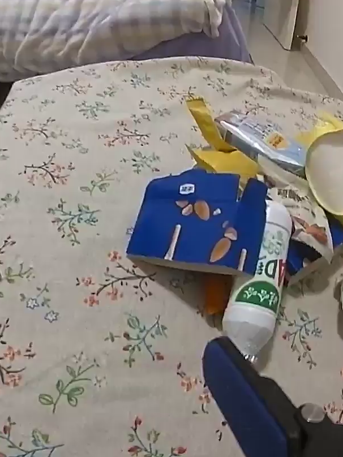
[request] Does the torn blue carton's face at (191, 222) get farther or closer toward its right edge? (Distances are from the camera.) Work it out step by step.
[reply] Normal (right, down, forward): x=-0.52, y=-0.40, z=-0.75
Result: closer
